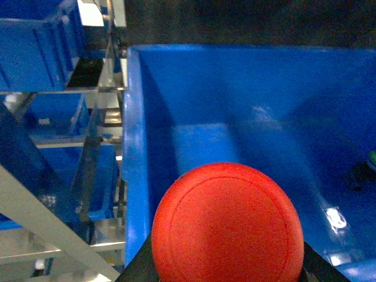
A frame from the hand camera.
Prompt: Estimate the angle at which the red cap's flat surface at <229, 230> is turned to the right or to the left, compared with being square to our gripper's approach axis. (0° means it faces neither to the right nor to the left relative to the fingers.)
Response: 4° right

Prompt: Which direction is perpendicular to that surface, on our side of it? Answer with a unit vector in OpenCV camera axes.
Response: (0.02, -0.23, -0.97)

